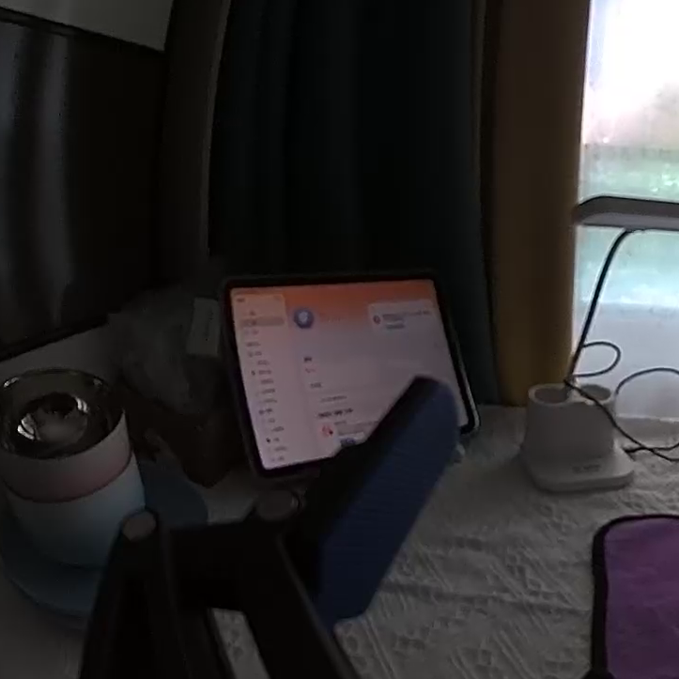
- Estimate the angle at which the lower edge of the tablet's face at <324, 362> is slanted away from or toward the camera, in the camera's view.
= 10 degrees toward.
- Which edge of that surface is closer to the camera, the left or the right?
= Left.
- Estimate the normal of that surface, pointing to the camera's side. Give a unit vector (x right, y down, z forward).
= x=0.32, y=-0.20, z=-0.92
